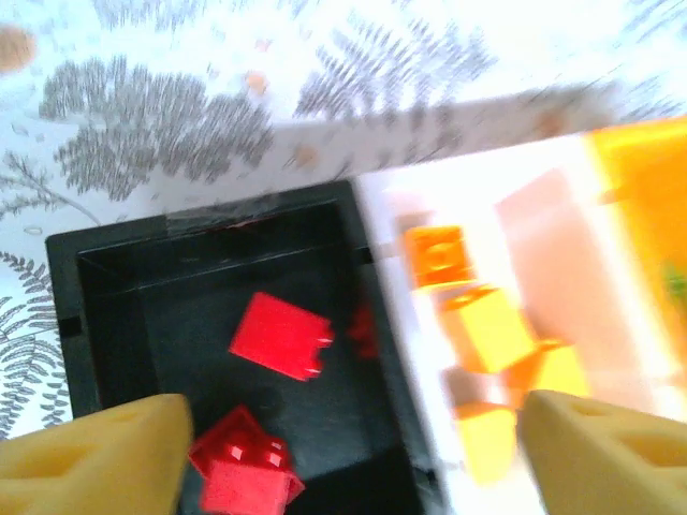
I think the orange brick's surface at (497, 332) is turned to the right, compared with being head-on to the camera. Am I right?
Yep.
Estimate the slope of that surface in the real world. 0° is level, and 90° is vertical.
2 degrees.
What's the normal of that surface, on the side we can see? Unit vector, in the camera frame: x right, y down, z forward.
x=0.16, y=-0.20, z=-0.97
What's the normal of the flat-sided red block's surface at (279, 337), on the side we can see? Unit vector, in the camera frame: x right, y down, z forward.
x=0.21, y=-0.22, z=-0.95
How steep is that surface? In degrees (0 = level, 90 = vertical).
1 degree.
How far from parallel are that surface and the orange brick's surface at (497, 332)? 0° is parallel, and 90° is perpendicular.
3 degrees.
